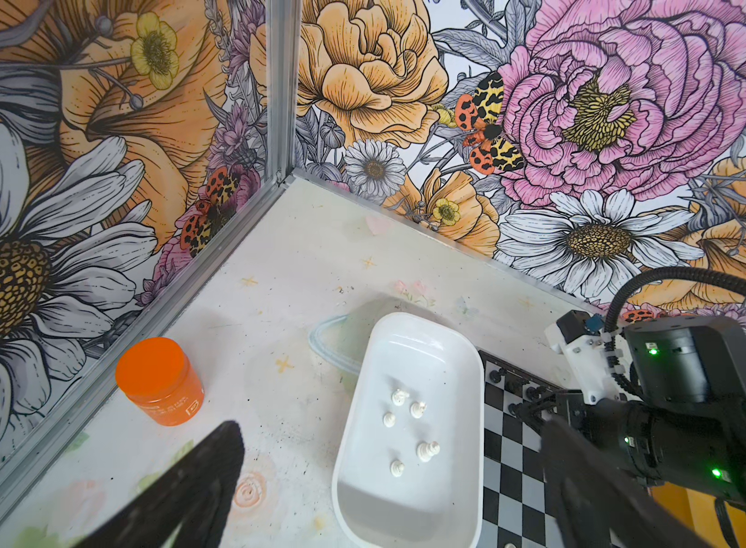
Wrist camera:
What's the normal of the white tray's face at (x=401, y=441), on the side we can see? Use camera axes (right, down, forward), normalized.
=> [0.23, -0.57, -0.79]
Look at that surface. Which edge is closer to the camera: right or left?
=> the left edge
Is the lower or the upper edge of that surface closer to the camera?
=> the lower edge
